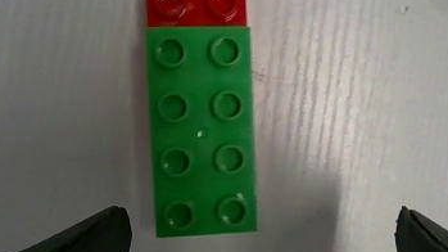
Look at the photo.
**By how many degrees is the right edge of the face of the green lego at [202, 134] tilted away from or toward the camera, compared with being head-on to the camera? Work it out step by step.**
Normal (right, down, forward): x=0.04, y=0.00, z=-1.00
Result: 0 degrees

